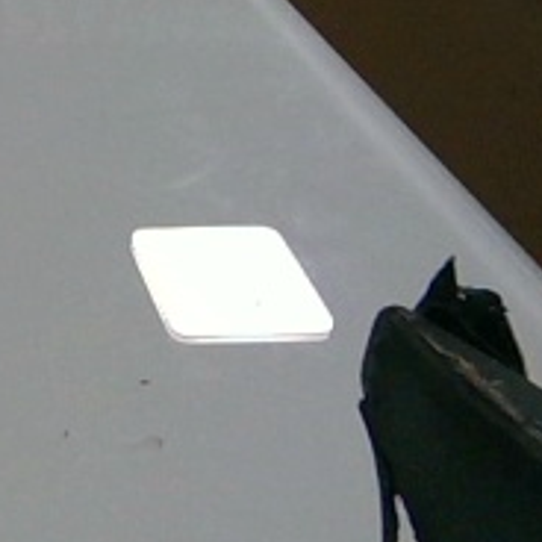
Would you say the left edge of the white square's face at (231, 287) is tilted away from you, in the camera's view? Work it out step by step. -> Normal (right, down, forward): (0.22, -0.79, -0.57)
Result: nope
